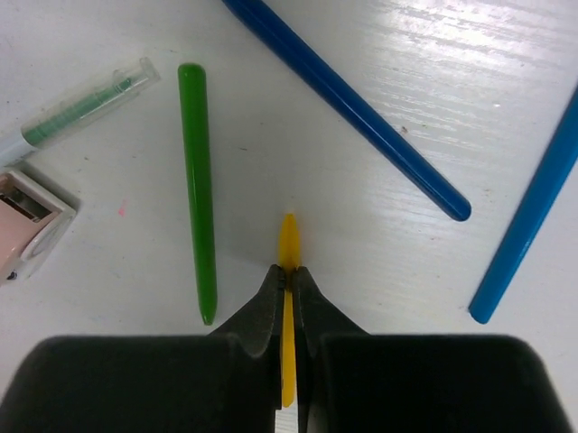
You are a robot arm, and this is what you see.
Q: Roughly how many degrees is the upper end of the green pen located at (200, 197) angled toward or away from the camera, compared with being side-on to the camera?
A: toward by 29°
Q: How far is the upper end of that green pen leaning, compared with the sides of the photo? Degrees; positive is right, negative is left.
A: -4
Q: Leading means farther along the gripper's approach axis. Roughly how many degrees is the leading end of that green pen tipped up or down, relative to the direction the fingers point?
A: up by 71°
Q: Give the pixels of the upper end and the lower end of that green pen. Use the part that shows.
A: (190, 64) and (209, 324)
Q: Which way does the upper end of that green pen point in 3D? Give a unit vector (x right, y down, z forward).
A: (0.05, -0.88, -0.48)
